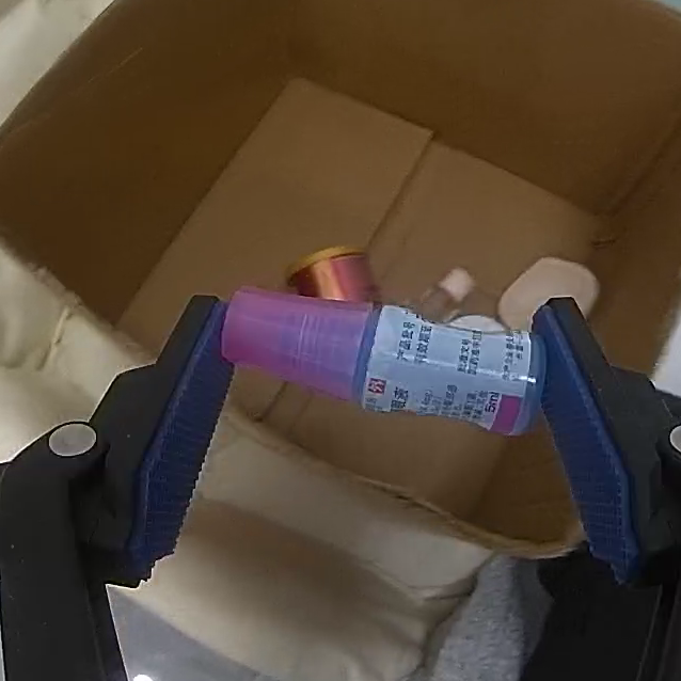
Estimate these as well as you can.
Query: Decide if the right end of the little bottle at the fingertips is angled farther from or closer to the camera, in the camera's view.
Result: Closer to the camera
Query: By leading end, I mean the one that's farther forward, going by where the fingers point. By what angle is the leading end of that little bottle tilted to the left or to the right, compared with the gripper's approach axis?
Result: 70° to the left
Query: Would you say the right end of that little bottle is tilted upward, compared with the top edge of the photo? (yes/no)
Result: No
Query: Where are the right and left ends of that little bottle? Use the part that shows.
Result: <541, 391> and <225, 313>
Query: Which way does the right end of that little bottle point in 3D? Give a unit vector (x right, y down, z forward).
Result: x=0.92, y=0.24, z=-0.29
